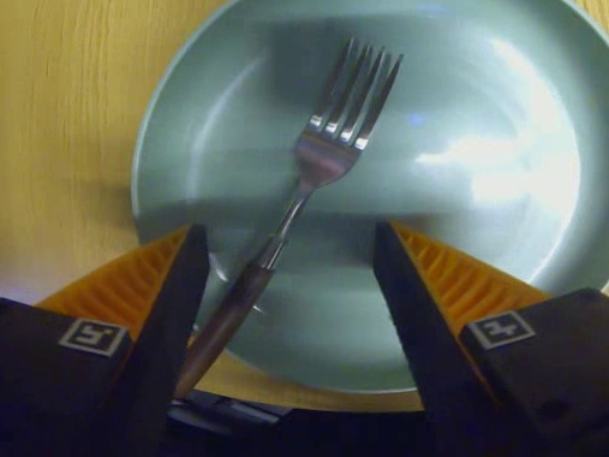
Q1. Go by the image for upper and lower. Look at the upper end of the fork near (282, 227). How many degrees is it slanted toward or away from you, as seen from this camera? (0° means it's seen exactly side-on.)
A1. 7 degrees toward me

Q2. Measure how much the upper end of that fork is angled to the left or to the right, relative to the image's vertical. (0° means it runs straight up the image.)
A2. 31 degrees to the right

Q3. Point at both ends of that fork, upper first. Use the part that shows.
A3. (380, 47) and (173, 395)

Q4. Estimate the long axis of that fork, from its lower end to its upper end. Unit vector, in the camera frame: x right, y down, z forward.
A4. (0.44, -0.90, -0.06)

